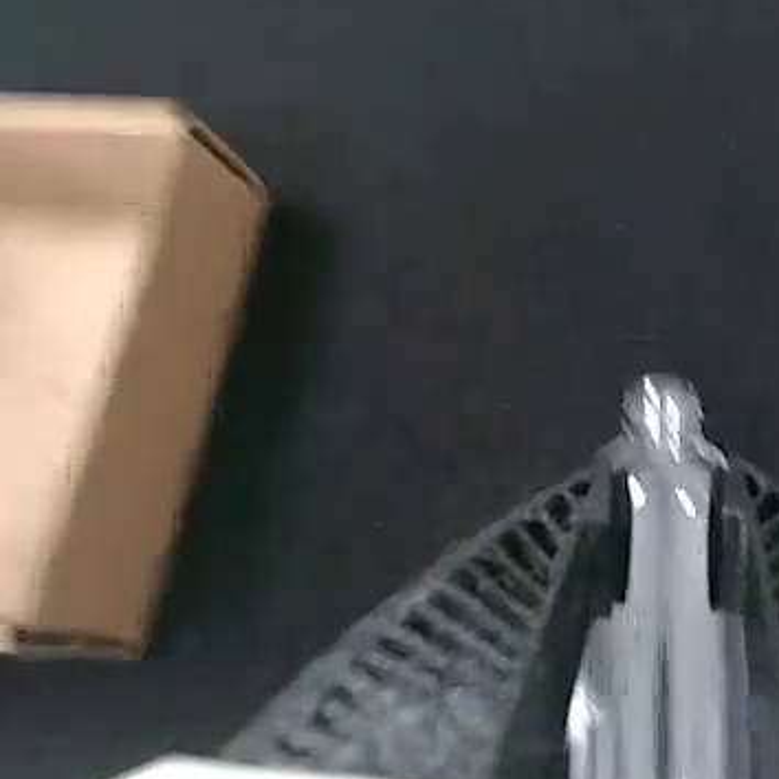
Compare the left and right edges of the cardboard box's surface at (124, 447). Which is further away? right
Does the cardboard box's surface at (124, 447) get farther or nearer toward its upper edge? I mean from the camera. nearer
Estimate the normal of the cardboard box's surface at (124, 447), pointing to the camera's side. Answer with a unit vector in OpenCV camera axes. (0.91, 0.08, -0.40)
